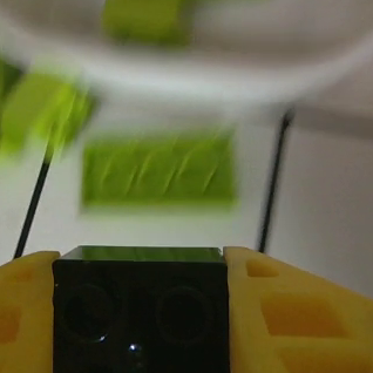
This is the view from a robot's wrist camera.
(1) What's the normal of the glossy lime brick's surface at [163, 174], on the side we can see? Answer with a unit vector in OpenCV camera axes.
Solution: [-0.13, -0.18, -0.97]
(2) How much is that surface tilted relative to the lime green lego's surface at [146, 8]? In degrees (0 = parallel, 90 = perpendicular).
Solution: 2 deg
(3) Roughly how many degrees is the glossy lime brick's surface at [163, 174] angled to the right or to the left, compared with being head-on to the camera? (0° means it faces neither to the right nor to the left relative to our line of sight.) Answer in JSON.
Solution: {"direction": "left", "degrees": 11}
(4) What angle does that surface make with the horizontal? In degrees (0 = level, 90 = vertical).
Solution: 2 deg
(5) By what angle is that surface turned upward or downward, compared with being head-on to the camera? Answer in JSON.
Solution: {"direction": "up", "degrees": 12}
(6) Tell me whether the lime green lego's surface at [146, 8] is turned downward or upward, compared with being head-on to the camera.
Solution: Up
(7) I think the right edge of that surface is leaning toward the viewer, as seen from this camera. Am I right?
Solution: Yes
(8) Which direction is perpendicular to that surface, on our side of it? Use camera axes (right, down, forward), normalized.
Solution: [-0.11, -0.19, -0.97]
